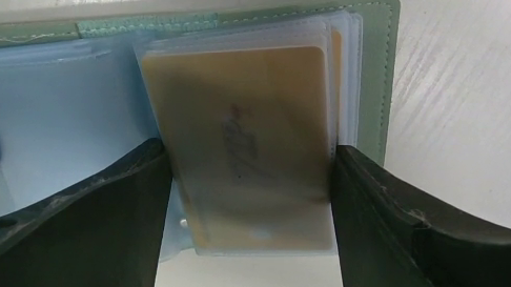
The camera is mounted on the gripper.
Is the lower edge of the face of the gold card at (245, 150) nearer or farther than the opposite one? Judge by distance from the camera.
farther
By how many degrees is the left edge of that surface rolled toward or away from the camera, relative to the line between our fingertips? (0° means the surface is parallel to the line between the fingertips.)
away by 4 degrees
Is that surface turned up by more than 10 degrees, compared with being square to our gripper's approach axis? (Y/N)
Y
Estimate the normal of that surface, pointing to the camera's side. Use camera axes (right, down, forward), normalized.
[-0.07, 0.56, -0.82]
